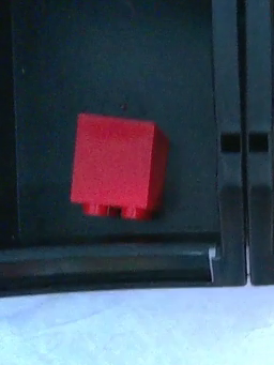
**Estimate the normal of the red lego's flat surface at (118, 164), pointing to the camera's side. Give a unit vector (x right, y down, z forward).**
(-0.21, -0.08, -0.97)

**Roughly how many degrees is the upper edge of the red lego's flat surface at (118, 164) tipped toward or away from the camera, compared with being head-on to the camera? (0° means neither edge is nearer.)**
Away by 7°

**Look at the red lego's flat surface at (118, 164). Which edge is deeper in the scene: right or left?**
Left

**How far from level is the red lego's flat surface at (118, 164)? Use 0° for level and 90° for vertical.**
3°

